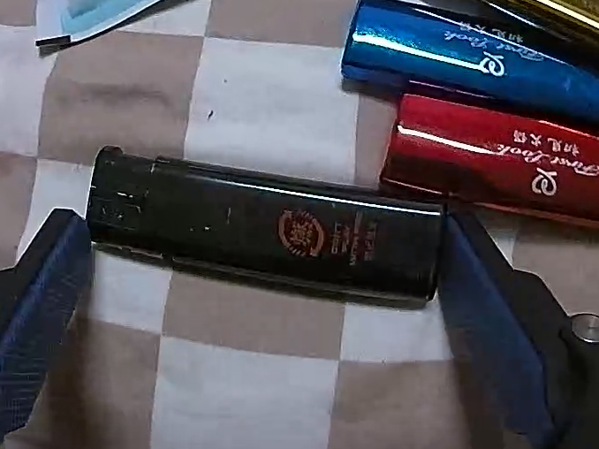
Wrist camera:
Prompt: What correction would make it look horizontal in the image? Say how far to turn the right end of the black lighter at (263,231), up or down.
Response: turn it 11° up

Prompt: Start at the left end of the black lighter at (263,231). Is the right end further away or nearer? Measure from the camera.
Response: nearer

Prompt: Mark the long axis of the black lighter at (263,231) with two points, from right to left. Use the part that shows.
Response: (442,260) and (87,191)

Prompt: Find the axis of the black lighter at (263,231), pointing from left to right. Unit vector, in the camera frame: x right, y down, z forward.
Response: [0.98, 0.18, -0.10]

